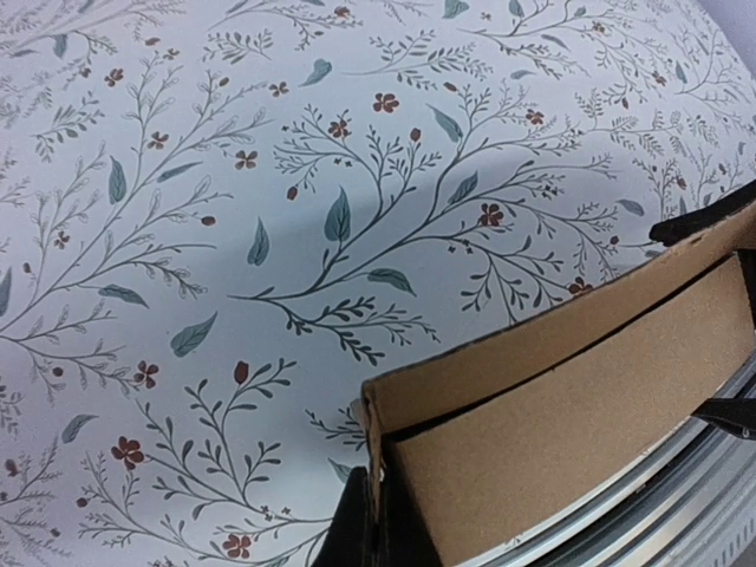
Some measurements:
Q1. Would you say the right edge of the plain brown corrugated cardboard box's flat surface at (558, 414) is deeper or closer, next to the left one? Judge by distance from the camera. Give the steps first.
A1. Normal (right, down, forward): (0.13, -0.16, -0.98)
Result: deeper

